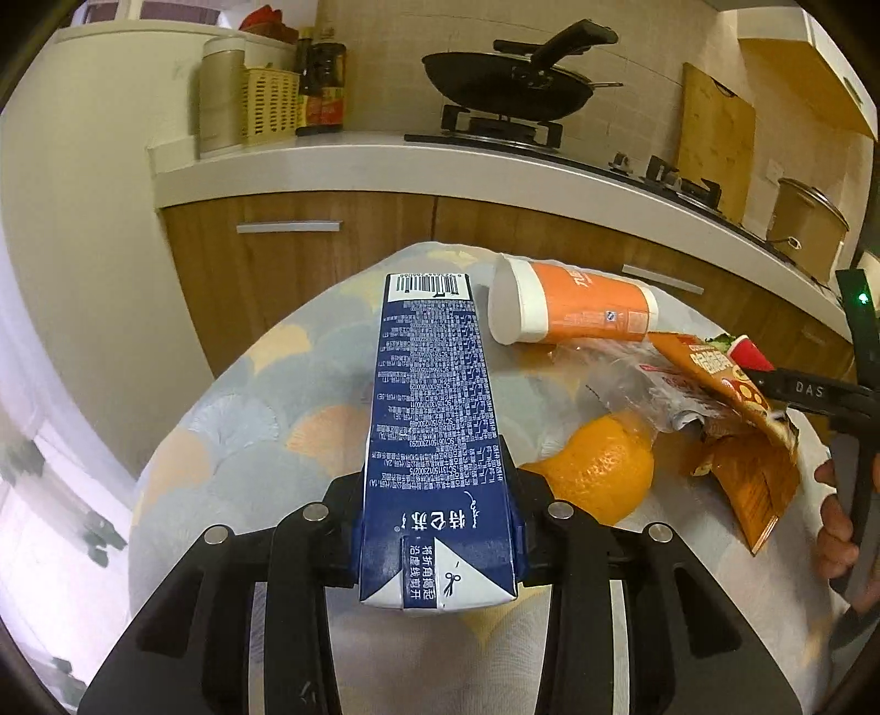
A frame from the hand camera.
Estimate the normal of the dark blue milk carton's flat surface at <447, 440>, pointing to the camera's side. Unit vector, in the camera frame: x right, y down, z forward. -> x=0.00, y=-0.68, z=-0.74
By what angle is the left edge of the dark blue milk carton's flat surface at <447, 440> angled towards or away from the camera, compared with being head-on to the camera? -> towards by 1°
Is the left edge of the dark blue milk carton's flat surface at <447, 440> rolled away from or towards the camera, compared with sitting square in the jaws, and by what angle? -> away by 1°
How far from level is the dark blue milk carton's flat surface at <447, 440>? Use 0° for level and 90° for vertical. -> 8°
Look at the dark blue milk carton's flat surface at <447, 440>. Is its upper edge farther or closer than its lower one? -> farther
